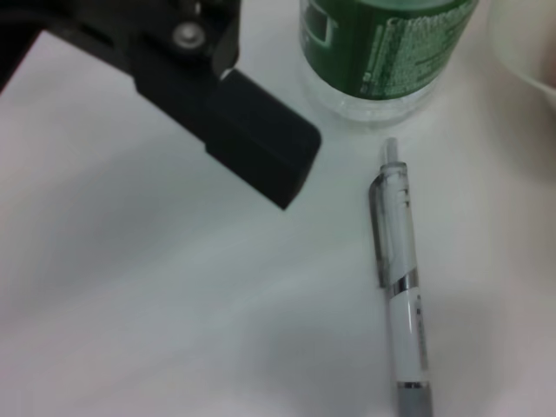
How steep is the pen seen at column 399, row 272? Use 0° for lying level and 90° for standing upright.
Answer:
0 degrees
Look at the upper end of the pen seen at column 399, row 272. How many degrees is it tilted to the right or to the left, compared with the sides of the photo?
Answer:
7 degrees to the left
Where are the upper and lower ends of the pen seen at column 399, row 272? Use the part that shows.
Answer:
column 384, row 139 and column 417, row 416
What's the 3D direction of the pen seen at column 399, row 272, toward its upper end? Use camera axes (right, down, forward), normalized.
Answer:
(-0.06, -0.97, 0.25)
